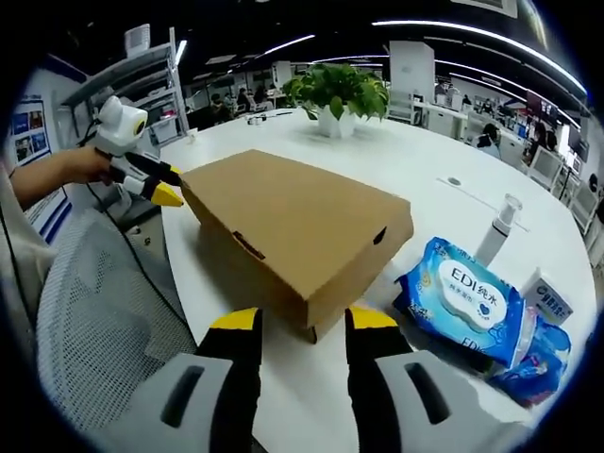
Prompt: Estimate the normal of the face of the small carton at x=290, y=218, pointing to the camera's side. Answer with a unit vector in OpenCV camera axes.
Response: (-0.06, -0.78, -0.62)

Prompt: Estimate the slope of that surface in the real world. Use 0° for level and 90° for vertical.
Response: 3 degrees.

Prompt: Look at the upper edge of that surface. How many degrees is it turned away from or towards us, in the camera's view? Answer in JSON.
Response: {"direction": "away", "degrees": 54}

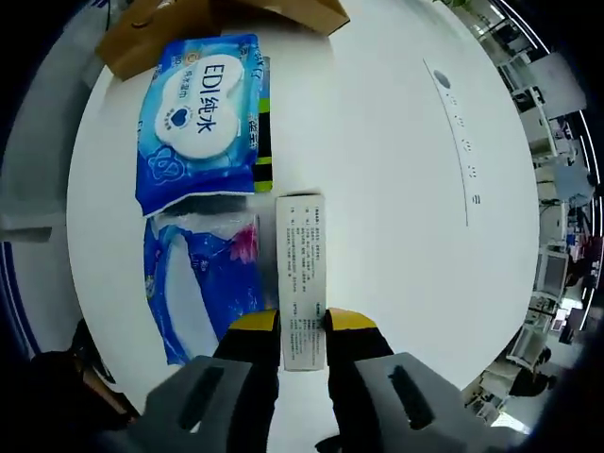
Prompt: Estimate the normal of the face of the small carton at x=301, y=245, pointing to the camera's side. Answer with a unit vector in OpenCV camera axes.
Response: (-0.04, 0.00, -1.00)

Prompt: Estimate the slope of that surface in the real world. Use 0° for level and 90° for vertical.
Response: 11 degrees.

